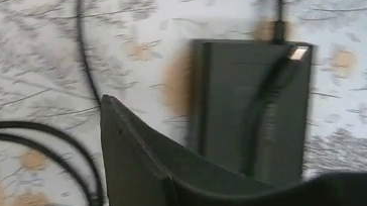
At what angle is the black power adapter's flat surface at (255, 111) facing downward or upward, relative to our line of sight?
Down by 13°
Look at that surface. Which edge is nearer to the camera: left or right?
Left
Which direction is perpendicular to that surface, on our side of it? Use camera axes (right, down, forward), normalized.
x=0.19, y=0.20, z=-0.96
